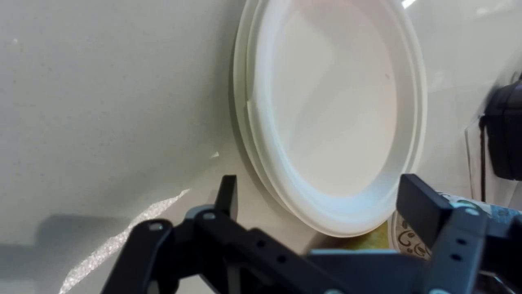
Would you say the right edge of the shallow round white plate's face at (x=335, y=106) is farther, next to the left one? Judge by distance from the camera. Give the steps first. Normal (right, down, forward): x=0.58, y=0.02, z=-0.81
Result: yes
